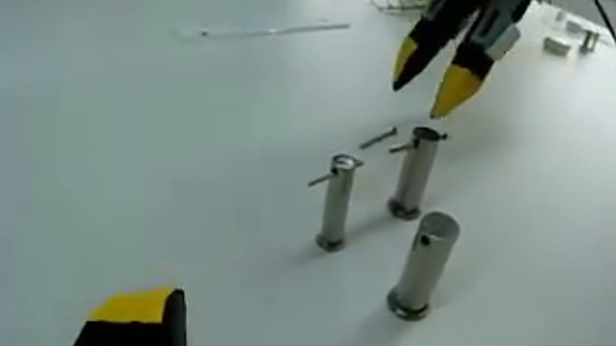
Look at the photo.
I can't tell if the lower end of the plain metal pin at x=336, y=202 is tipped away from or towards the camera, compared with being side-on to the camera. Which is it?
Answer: away from the camera
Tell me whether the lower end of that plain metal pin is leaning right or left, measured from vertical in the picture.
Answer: left
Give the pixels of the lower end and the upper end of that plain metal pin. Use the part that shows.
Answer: x=329, y=250 and x=345, y=154
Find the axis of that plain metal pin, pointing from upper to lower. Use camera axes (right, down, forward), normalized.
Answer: [-0.09, 0.79, 0.60]
